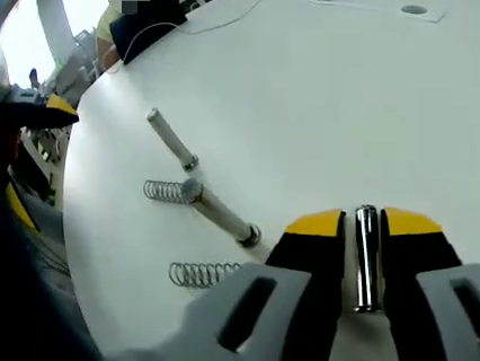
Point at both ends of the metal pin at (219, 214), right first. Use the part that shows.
(258, 242) and (184, 182)

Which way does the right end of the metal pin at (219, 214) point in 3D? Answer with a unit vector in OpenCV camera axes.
x=0.44, y=0.52, z=0.73

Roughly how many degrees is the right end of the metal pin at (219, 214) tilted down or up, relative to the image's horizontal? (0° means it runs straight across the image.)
Down by 39°

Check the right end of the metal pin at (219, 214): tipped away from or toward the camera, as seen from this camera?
Away

